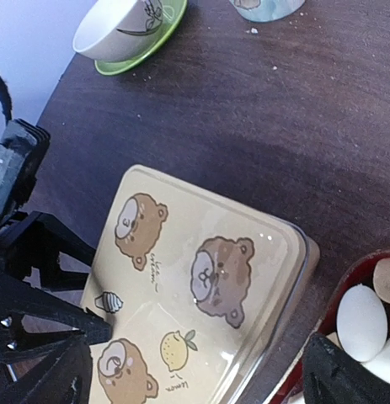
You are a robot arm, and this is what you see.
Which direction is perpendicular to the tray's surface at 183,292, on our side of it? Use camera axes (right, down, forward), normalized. (-0.58, -0.18, -0.80)
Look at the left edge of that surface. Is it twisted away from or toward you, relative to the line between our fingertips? away
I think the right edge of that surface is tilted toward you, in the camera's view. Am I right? yes
